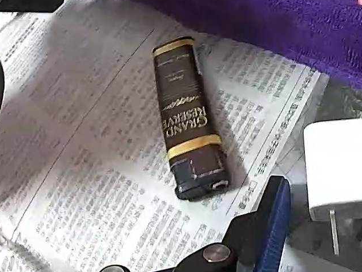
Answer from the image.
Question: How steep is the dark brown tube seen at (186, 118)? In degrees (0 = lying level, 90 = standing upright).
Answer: 0 degrees.

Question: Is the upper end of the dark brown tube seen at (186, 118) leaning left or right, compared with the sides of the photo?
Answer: Left.

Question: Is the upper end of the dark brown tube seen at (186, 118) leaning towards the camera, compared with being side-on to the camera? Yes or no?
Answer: No.

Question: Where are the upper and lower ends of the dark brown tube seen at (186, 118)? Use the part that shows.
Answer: (170, 40) and (208, 195)

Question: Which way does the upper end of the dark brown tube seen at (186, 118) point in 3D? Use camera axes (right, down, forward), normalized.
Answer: x=-0.20, y=-0.82, z=0.54

